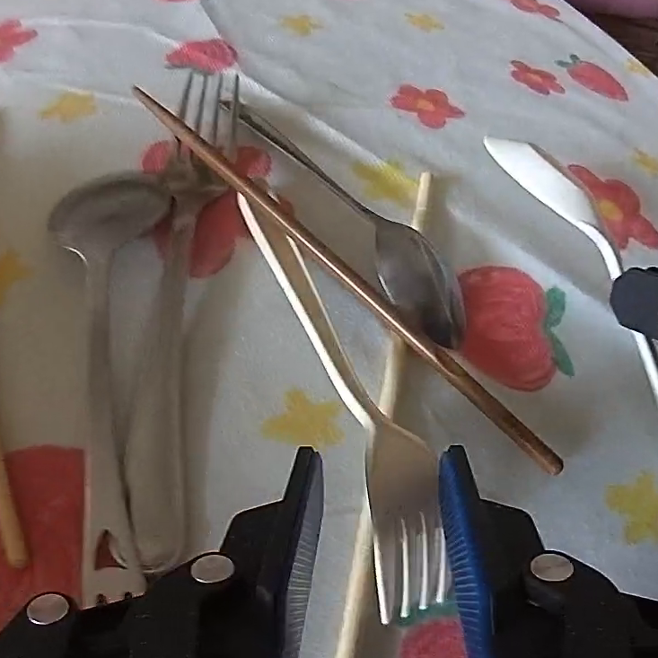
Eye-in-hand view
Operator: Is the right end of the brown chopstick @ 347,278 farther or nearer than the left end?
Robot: Nearer.
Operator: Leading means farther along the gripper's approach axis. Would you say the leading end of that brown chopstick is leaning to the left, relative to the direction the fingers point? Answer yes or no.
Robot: Yes.
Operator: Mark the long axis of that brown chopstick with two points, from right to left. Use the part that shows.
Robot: 561,470 and 133,88
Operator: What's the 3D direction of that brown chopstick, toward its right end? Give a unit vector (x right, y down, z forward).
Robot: x=0.70, y=0.66, z=-0.27
